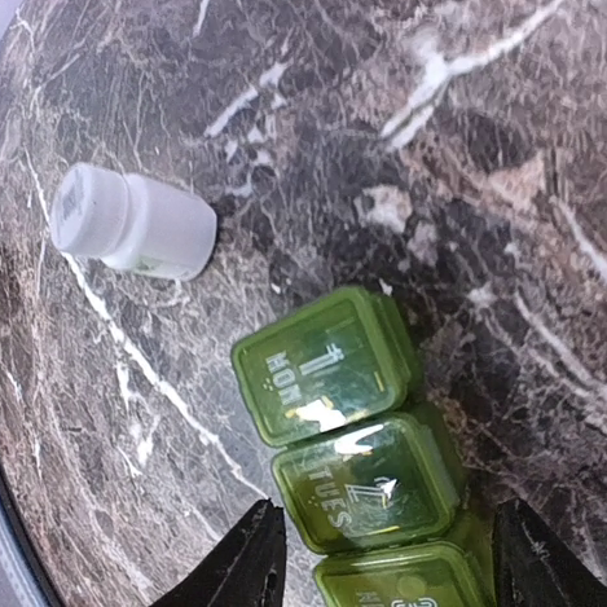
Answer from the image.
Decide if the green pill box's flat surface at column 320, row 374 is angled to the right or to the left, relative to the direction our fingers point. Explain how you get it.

Normal (right, down, forward): (-0.54, 0.01, -0.84)
Fingers: (0.17, -0.44, 0.88)
Result: Left

